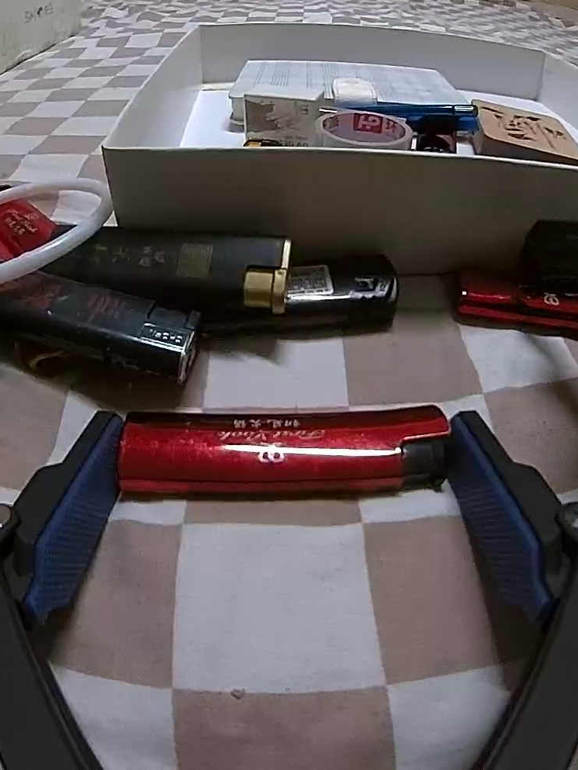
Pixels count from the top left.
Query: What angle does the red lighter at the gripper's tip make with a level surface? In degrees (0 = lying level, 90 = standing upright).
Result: 0°
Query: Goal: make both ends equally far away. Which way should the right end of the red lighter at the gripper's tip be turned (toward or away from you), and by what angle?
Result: turn it 3° toward me
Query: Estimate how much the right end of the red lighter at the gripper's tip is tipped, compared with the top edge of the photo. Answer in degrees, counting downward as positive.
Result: -1
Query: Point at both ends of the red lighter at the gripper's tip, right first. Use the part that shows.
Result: (x=450, y=448) and (x=118, y=451)
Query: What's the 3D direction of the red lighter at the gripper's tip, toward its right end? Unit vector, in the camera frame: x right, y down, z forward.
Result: x=1.00, y=0.00, z=0.06
